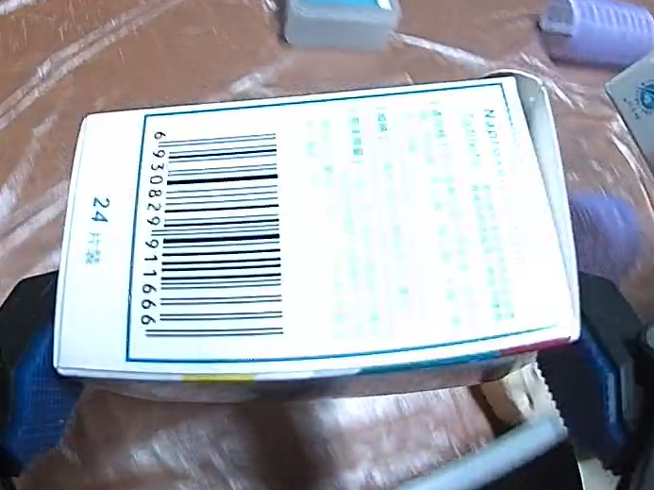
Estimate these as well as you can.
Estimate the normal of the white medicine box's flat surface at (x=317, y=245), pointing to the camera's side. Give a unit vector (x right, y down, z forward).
(-0.03, -0.32, -0.95)

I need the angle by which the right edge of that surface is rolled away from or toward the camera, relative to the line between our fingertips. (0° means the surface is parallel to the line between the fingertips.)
toward the camera by 4 degrees

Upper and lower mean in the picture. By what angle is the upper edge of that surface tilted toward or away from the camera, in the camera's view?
away from the camera by 19 degrees

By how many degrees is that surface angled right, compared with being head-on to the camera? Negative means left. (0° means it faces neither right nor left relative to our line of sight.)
-3

